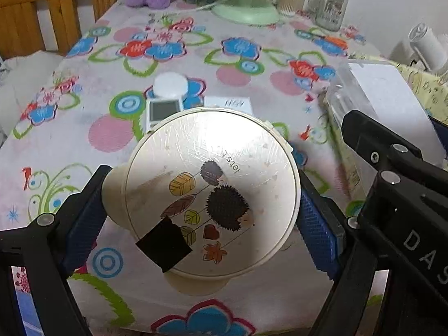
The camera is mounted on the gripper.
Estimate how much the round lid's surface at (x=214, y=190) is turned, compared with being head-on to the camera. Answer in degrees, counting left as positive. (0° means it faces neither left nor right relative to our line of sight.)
-4

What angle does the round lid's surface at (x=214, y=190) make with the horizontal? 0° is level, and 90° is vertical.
34°

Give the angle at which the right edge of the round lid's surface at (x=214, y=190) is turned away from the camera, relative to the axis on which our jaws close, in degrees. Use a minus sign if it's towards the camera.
-1

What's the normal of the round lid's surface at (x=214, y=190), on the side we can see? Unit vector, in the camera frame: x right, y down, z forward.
[0.10, 0.00, -1.00]

